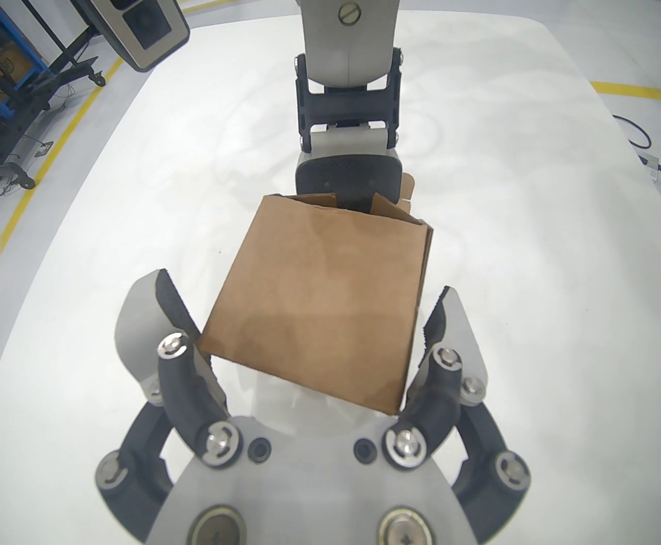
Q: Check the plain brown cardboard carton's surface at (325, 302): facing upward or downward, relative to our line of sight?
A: upward
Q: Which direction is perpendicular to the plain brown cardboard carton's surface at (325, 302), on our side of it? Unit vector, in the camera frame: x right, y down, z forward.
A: (-0.01, -0.36, -0.93)
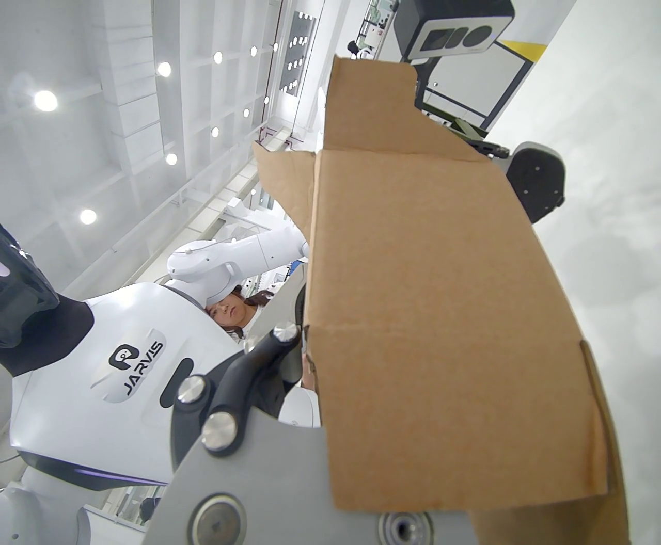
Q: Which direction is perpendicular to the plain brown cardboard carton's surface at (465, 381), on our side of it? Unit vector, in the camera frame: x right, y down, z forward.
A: (0.01, -0.45, -0.89)
